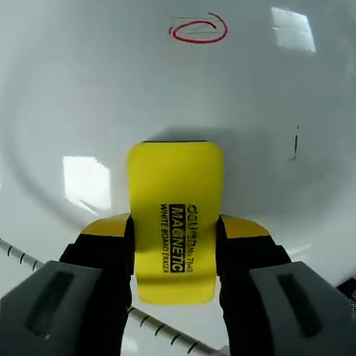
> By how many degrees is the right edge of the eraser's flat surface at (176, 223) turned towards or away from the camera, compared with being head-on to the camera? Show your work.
Normal (right, down, forward): (0.02, 0.17, -0.98)
Result: 1° away.
